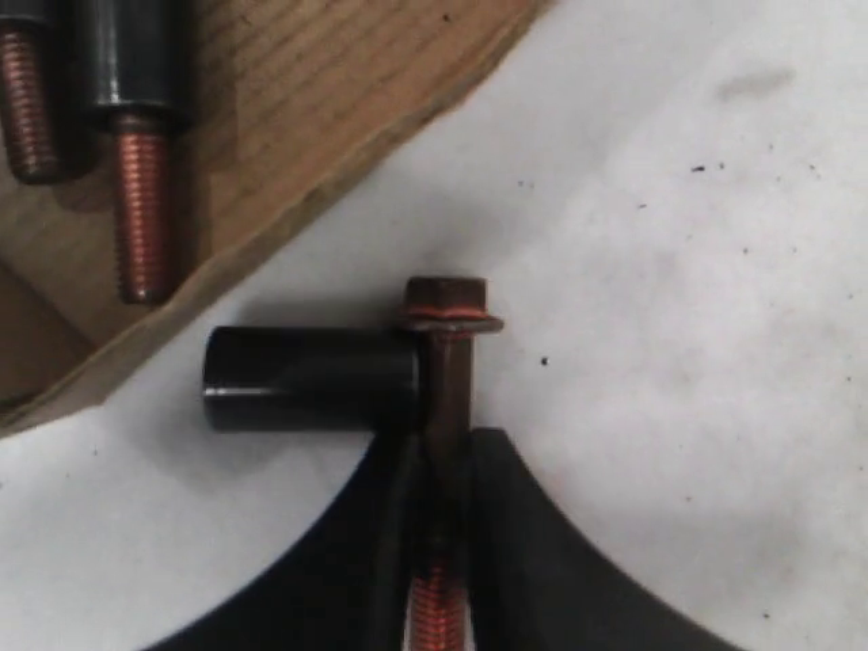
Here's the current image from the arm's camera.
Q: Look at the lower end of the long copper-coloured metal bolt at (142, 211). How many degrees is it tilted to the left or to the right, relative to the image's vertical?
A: 2 degrees to the right
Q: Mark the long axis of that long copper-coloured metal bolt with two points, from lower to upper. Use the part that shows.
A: (145, 304) and (139, 114)
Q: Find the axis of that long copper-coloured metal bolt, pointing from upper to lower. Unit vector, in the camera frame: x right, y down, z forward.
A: x=0.01, y=1.00, z=0.08
